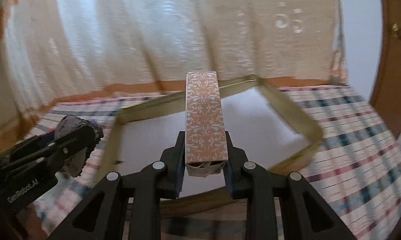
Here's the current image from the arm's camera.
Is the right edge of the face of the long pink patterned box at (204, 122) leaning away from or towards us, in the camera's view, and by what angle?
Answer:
5° towards
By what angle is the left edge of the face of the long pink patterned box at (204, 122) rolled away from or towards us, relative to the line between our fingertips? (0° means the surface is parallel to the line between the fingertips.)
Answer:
5° away
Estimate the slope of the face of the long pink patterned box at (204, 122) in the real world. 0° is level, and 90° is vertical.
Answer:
16°
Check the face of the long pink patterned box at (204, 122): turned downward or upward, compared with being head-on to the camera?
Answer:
up
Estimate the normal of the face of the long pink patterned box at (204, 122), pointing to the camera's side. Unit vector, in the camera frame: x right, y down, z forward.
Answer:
(-0.10, -0.53, -0.84)
